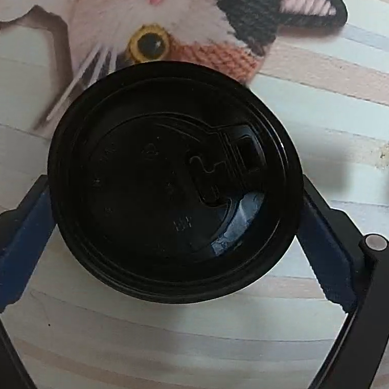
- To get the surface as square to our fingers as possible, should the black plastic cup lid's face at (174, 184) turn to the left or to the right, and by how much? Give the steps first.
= Normal (right, down, forward): x=0.01, y=0.22, z=-0.97
Fingers: x=-0.07, y=-0.56, z=0.83
Result: turn it 4° right
